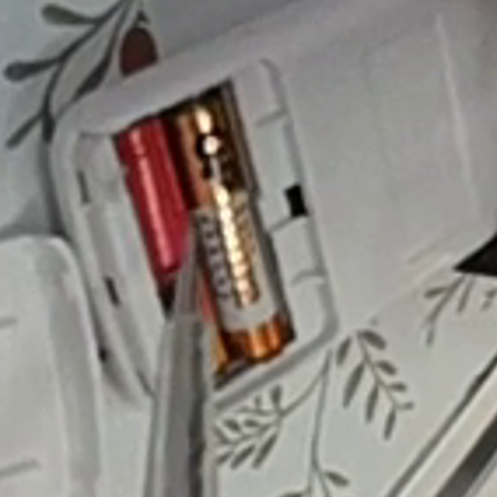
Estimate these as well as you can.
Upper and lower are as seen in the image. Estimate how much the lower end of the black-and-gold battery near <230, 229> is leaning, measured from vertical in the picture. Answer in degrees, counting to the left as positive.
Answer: -13
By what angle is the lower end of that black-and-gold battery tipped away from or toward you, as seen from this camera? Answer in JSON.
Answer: {"direction": "away", "degrees": 20}
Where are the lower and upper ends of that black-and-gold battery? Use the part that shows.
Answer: <262, 362> and <198, 95>
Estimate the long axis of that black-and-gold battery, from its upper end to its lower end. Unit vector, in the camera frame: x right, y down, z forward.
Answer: [0.21, 0.91, 0.35]
